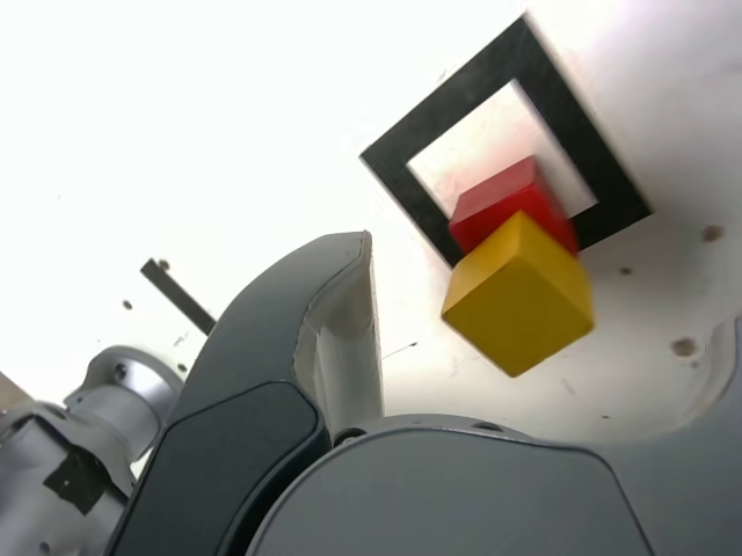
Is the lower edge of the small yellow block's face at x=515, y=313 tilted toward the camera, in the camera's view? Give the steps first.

Normal (right, down, forward): x=-0.32, y=0.49, z=-0.81
Result: No.

